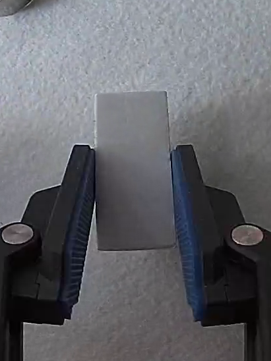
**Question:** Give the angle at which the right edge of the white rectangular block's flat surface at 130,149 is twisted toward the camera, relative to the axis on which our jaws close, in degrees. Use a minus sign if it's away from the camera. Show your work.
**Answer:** Normal (right, down, forward): x=-0.01, y=-0.23, z=-0.97
Line between the fingertips: x=1.00, y=0.00, z=0.01
Result: 1

